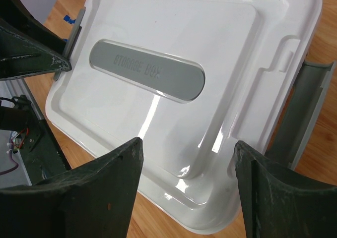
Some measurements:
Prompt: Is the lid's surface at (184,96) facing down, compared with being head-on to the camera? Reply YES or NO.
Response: NO

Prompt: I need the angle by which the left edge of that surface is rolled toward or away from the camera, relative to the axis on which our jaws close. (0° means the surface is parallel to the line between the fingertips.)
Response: 28 degrees away

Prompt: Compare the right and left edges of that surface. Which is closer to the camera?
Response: right

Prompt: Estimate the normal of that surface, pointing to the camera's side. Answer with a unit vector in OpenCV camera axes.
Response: x=-0.58, y=-0.16, z=-0.80

